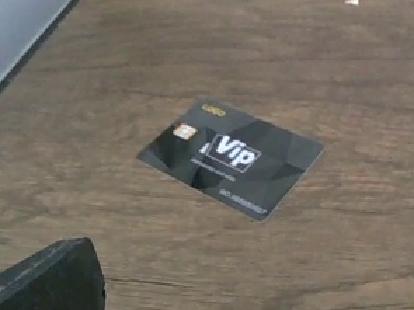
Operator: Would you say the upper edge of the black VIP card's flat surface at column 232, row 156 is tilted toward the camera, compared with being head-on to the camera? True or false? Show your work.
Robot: Normal (right, down, forward): x=-0.23, y=-0.68, z=-0.69
Result: false
